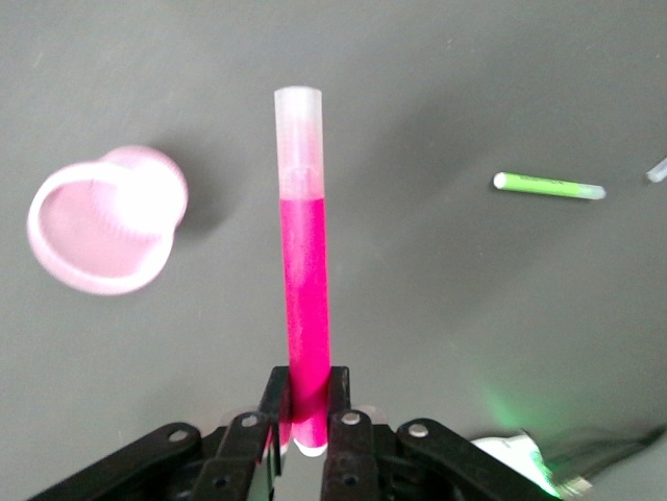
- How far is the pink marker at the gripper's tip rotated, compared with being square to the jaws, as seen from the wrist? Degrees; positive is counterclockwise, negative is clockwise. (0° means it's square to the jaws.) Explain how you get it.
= Ends: lower (313,455); upper (296,87)
Axis, upper to lower (right, down, forward): x=0.03, y=0.99, z=0.17
Fingers: x=0.01, y=-0.08, z=1.00
Result: 1
